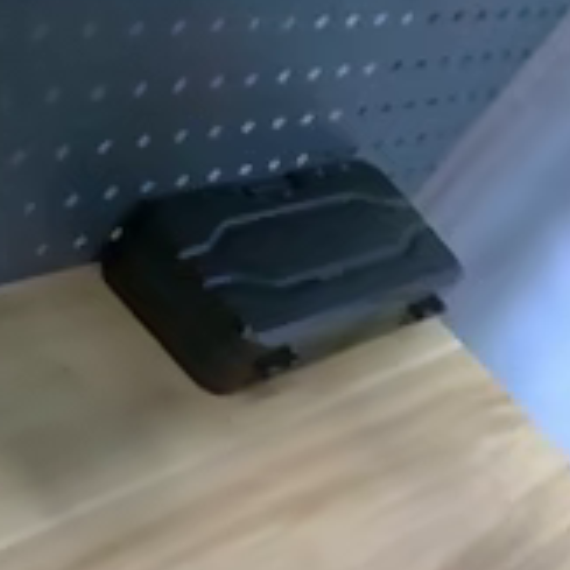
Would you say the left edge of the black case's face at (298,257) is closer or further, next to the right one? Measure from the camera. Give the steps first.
Normal (right, down, forward): [0.57, -0.69, -0.44]
Result: Closer
